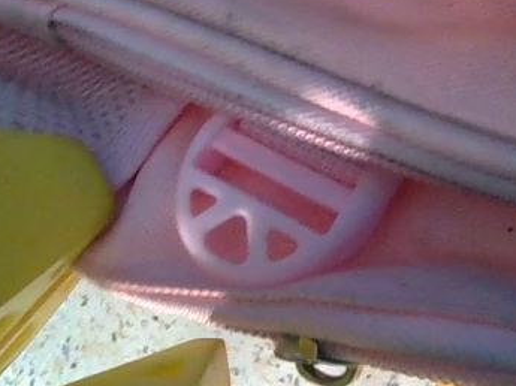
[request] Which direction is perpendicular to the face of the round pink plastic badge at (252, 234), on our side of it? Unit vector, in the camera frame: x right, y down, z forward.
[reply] (-0.44, 0.03, -0.90)
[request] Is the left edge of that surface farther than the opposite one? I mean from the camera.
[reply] yes
